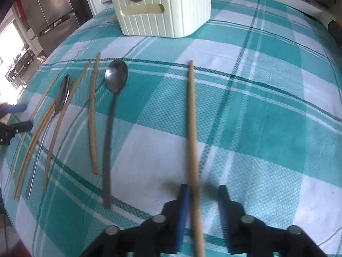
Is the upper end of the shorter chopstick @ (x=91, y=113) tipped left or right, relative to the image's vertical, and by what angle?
1° right
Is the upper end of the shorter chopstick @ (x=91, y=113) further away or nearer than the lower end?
further away
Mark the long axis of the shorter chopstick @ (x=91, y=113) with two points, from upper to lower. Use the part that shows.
(x=98, y=52) and (x=96, y=174)
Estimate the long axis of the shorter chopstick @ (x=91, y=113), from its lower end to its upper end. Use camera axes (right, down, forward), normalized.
x=-0.30, y=-0.80, z=0.51
